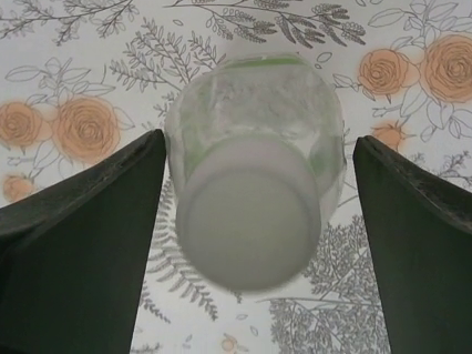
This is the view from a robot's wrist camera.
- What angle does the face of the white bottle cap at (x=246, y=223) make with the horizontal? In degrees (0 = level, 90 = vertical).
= 6 degrees
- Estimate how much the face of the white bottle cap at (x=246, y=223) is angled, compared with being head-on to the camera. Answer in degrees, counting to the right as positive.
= -4
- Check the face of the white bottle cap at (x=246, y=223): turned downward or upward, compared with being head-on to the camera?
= down
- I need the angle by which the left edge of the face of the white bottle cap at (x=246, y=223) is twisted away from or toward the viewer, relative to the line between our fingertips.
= away by 2 degrees
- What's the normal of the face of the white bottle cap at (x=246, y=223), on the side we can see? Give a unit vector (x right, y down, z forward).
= [-0.10, 0.23, -0.97]
